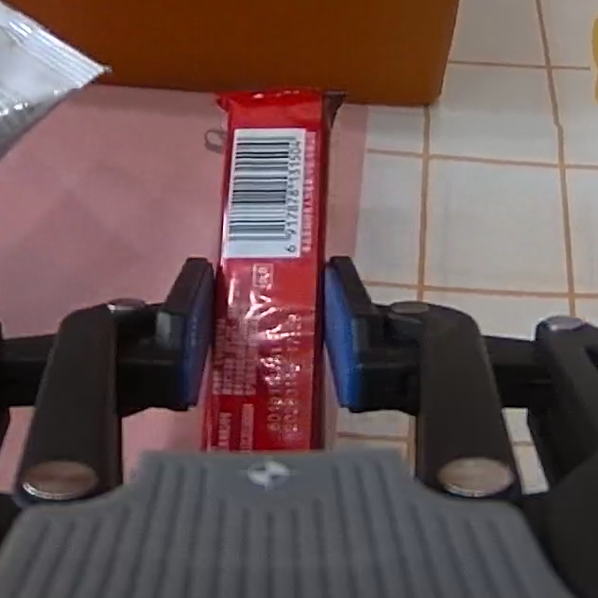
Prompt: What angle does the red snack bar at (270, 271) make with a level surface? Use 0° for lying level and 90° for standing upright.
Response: 5°

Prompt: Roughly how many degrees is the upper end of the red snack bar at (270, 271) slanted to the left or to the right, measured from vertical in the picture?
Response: 3° right

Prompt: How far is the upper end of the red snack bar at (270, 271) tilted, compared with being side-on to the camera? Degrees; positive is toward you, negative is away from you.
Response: -23

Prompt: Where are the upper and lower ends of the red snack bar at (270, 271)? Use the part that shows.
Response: (281, 89) and (259, 452)

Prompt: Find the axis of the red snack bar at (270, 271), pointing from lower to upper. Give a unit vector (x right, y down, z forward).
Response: x=0.04, y=-0.94, z=0.33

